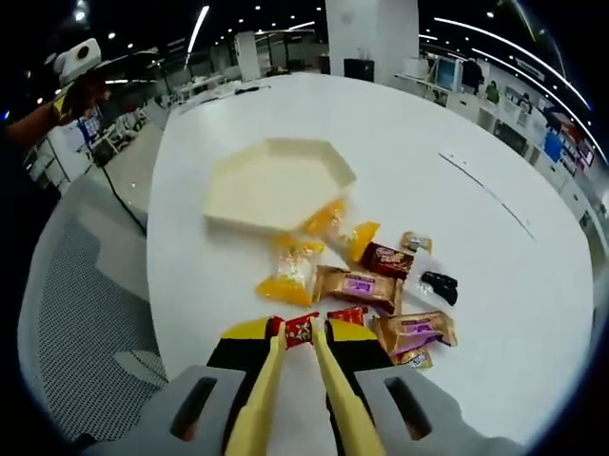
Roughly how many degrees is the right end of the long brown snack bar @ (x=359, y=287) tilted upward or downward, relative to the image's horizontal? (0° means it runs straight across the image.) downward by 11°
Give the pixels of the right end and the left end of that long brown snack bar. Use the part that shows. (x=403, y=295) and (x=315, y=277)
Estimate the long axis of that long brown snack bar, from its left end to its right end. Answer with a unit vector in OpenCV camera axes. x=0.94, y=0.17, z=-0.28
